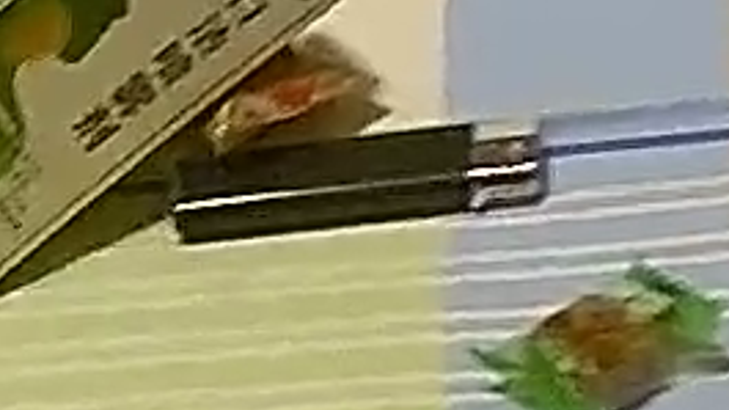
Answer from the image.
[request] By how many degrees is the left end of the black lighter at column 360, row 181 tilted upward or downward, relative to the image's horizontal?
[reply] 7° down
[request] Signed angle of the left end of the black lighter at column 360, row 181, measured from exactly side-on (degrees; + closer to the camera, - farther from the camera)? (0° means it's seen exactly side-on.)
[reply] -3
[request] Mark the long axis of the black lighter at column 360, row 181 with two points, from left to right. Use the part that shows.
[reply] column 167, row 204 and column 555, row 159
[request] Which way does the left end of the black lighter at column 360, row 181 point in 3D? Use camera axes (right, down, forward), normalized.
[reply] (-0.99, 0.11, 0.05)
